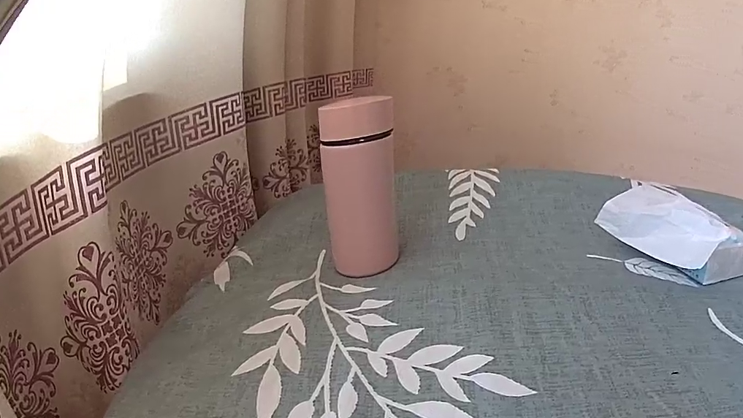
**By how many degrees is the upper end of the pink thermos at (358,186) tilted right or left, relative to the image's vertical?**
1° left

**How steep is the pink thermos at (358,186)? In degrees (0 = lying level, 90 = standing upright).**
88°

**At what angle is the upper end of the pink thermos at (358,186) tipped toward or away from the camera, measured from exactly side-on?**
18° toward the camera

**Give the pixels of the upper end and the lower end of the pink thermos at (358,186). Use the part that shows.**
(359,96) and (363,277)

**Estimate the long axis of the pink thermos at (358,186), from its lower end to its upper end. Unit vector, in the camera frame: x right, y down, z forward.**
[-0.06, -0.94, -0.34]

